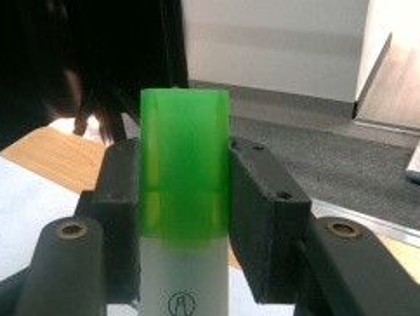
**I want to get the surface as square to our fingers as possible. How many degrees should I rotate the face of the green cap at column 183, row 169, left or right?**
0 deg

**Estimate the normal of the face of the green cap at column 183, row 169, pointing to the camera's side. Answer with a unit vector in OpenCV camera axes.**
(0.16, -0.02, -0.99)

